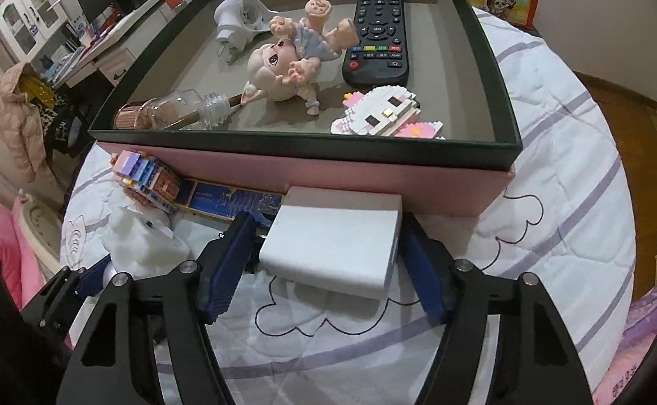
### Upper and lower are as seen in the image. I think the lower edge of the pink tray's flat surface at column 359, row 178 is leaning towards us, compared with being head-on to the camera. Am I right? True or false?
false

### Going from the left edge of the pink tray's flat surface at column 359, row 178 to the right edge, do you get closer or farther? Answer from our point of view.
closer

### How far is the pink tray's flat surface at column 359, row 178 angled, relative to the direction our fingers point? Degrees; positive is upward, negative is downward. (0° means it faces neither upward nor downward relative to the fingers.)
-44

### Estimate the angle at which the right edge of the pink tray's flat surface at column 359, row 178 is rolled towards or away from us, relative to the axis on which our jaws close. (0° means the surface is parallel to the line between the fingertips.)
towards by 12 degrees

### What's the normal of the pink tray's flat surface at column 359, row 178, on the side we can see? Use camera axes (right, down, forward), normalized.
[-0.20, 0.92, -0.34]

